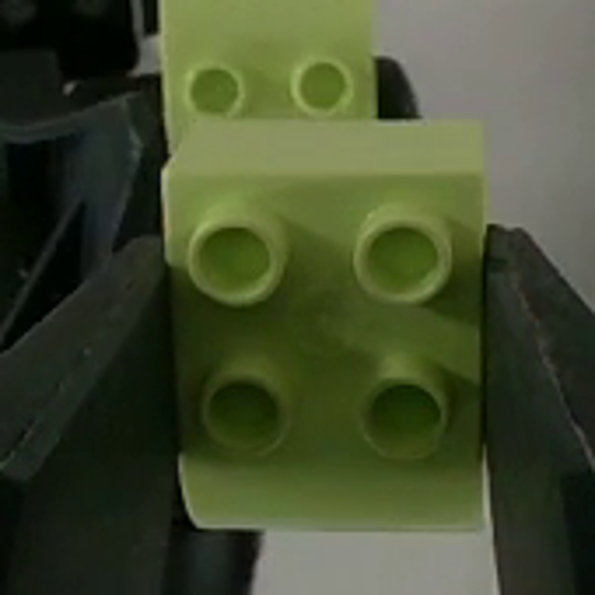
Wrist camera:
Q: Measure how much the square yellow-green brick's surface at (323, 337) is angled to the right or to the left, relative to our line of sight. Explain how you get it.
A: Normal (right, down, forward): x=-0.13, y=0.28, z=-0.95
Result: to the left by 7°
